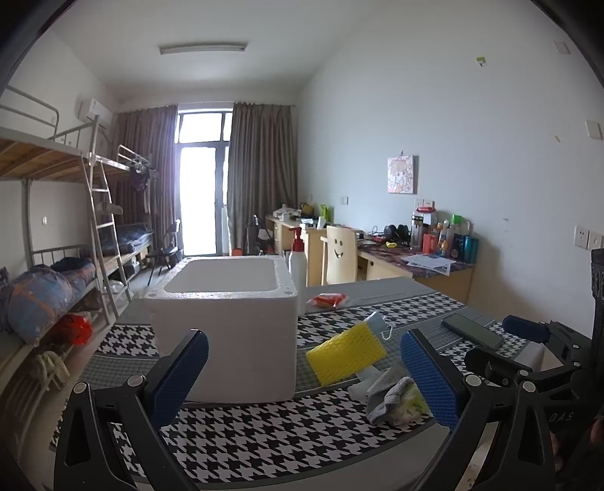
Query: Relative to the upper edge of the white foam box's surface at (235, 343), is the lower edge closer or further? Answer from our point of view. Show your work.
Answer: Normal (right, down, forward): (0.18, 0.20, -0.96)
Result: Further
